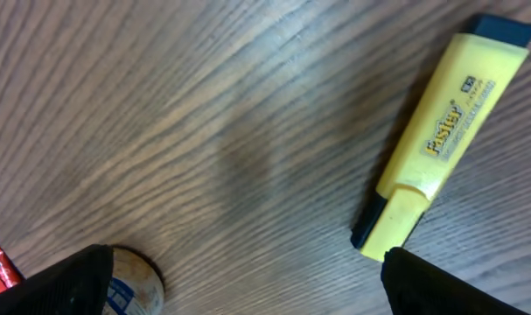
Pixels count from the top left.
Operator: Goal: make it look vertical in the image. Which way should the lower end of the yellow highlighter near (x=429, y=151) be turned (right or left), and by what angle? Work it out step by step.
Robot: Ends: lower (x=368, y=257); upper (x=506, y=17)
Result: Turn it right by 30 degrees
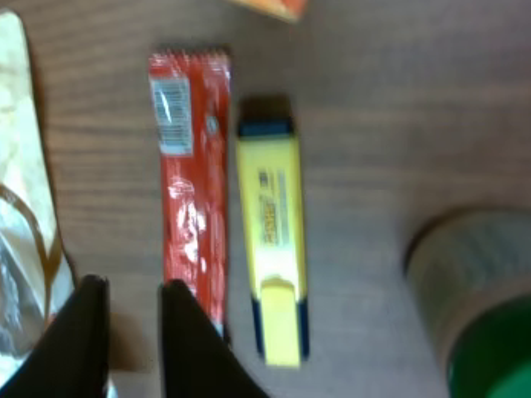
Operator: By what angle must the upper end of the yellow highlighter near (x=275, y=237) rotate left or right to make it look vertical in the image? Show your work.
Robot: Ends: upper (x=264, y=120); lower (x=285, y=366)
Result: Turn it right by 5 degrees
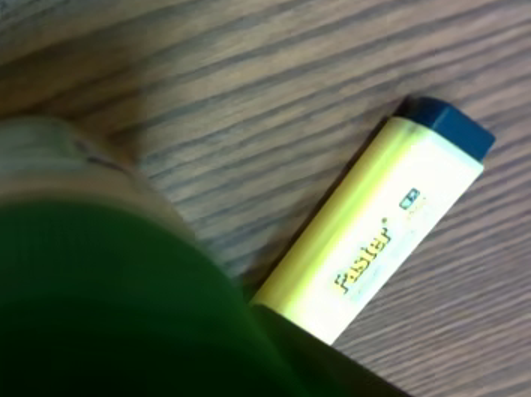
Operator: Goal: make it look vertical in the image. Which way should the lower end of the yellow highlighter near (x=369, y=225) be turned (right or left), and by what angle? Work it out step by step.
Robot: Ends: lower (x=288, y=329); upper (x=461, y=109)
Result: Turn it right by 38 degrees
